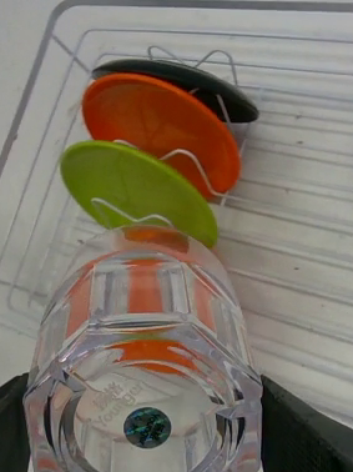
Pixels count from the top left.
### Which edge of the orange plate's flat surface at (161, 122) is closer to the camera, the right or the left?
Right

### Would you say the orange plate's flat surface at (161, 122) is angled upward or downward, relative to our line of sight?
Down

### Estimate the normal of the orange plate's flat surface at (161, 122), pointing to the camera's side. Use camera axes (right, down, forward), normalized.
(-0.48, 0.75, -0.46)

